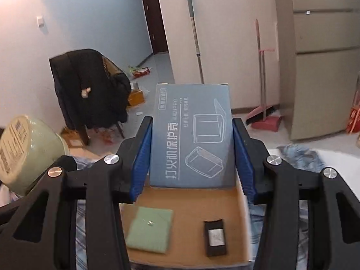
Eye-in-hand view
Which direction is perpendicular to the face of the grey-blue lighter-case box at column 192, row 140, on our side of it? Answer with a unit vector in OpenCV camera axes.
[-0.06, -0.24, -0.97]
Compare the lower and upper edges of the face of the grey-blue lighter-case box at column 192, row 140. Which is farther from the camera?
Upper.
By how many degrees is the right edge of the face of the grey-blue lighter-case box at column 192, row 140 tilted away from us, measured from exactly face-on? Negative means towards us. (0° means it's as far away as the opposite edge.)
0
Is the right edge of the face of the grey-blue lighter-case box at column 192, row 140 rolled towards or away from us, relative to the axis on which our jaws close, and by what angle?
1 degree towards.
